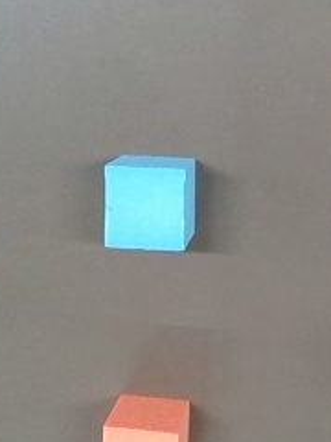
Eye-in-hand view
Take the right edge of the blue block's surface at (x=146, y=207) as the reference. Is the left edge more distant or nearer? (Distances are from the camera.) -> More distant.
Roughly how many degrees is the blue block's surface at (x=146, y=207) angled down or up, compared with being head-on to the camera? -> 9 degrees down.
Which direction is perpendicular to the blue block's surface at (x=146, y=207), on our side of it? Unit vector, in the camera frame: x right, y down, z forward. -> [-0.13, 0.18, -0.97]
